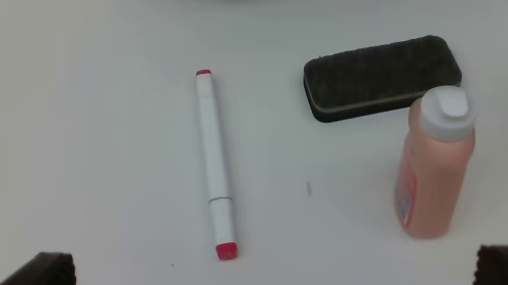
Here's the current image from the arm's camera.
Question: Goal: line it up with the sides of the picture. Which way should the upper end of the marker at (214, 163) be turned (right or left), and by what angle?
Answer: Turn it right by 7 degrees.

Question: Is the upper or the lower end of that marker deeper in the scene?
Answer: The upper end.

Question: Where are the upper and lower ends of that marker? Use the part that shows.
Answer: (202, 70) and (227, 260)

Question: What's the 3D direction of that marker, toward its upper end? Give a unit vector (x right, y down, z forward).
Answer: (-0.15, -0.79, 0.59)

